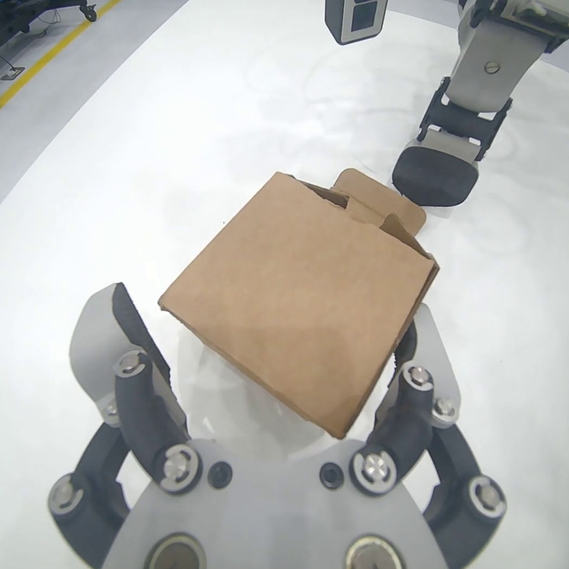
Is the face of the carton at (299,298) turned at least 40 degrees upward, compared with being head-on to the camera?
No.
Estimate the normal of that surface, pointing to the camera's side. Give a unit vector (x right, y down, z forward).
(0.04, -0.38, -0.92)
